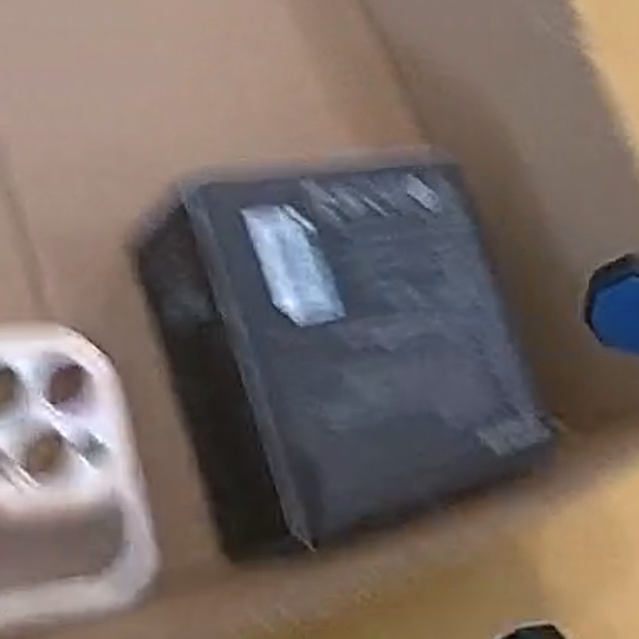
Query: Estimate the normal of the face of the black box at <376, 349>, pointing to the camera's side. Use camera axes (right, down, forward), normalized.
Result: x=0.50, y=-0.35, z=-0.79
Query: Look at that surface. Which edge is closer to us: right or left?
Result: The left edge.
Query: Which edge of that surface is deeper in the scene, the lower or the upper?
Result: The upper edge.
